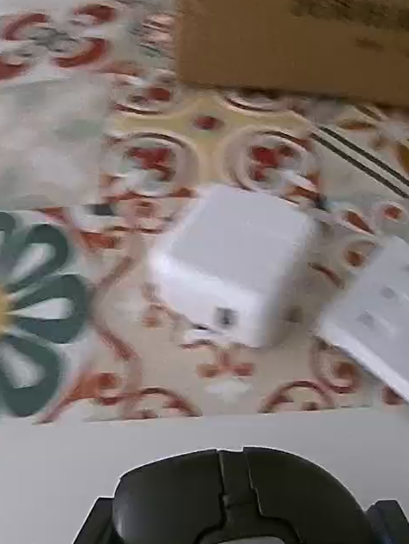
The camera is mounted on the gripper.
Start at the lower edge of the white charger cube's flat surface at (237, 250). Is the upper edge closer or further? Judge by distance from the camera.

Further.

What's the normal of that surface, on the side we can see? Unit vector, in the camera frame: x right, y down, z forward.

(-0.03, -0.57, -0.82)

